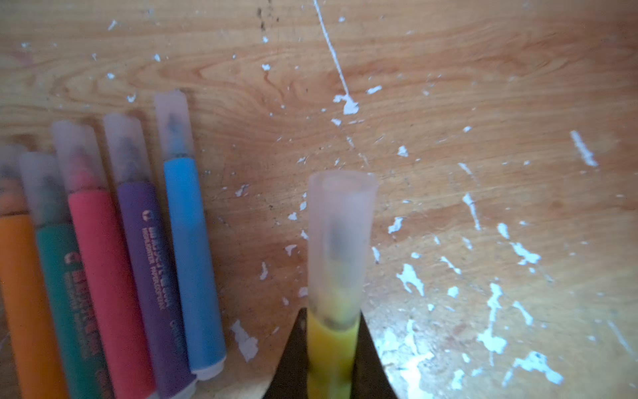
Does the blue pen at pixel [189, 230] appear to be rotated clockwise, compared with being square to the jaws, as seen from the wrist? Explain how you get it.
Ends: upper [169, 89]; lower [211, 378]
Axis, lower to upper (right, down, forward): x=-0.23, y=-0.97, z=0.10
Fingers: x=0.01, y=-0.48, z=0.88
Result: Nope.
